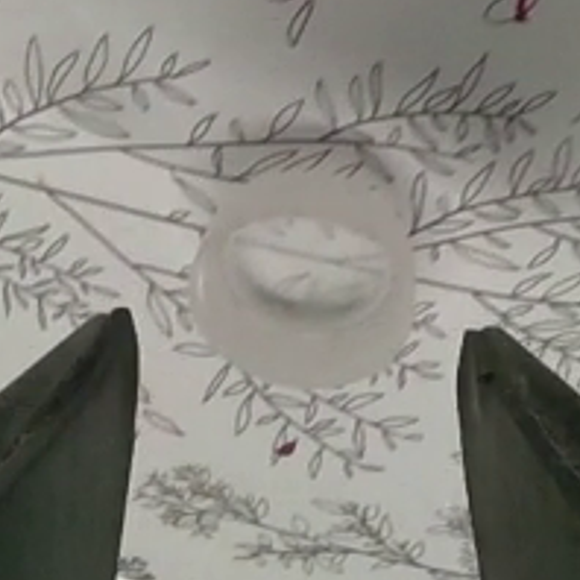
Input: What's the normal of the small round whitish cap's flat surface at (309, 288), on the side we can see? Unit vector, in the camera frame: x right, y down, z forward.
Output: x=-0.12, y=0.60, z=-0.79
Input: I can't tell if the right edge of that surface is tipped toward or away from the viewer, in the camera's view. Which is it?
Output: Toward the viewer.
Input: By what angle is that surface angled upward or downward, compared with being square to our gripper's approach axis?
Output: Upward by 17°.
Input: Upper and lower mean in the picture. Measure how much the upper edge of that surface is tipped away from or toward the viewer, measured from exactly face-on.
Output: Toward the viewer by 37°.
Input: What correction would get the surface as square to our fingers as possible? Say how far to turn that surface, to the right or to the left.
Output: Turn it to the right by 6°.
